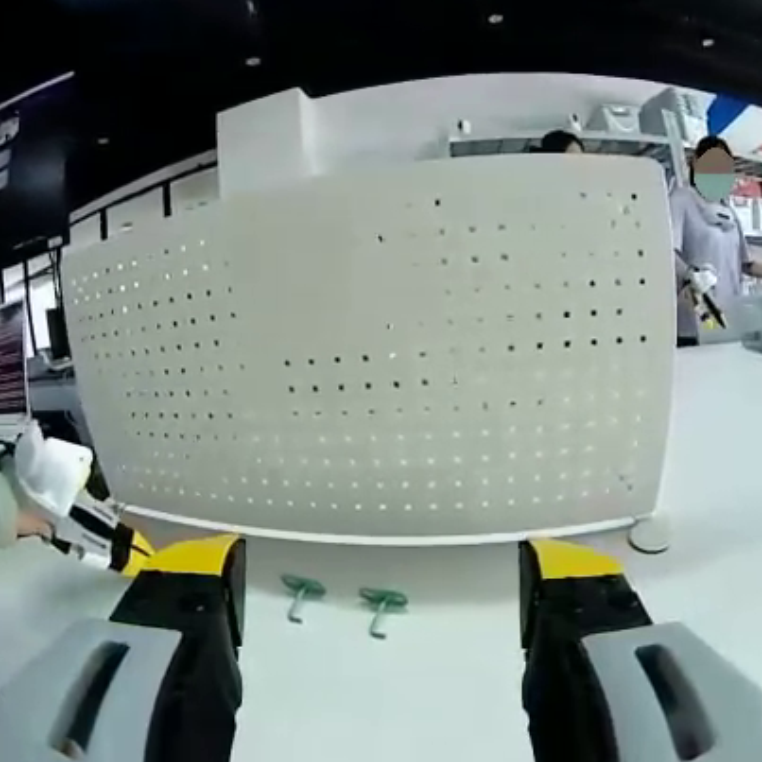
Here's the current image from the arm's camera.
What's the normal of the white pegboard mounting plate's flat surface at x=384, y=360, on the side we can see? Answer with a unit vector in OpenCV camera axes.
[-0.17, 0.27, -0.95]
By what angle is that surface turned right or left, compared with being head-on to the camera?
10° left.
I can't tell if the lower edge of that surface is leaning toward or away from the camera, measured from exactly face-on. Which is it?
Away.
